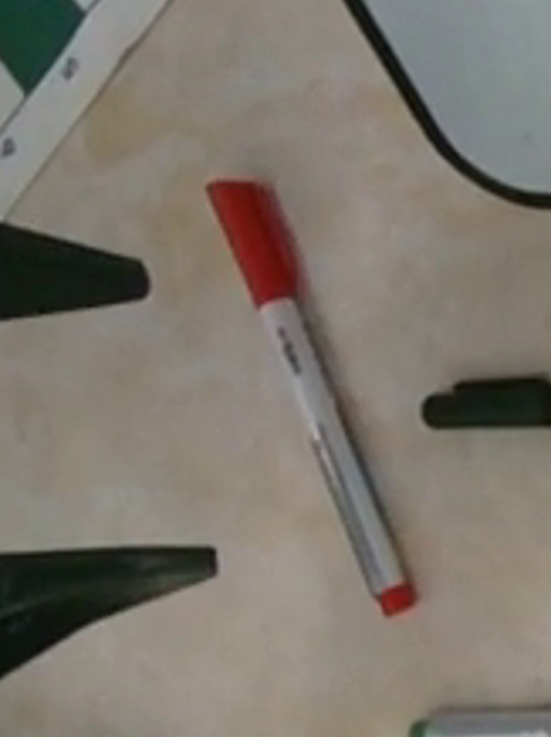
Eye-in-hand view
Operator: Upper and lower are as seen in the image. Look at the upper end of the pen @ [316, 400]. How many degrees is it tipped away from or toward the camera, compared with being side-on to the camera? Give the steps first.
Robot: Ends: upper [233, 178]; lower [397, 614]
Axis, lower to upper (right, down, forward): x=-0.30, y=-0.91, z=0.28
Result: Away by 15°
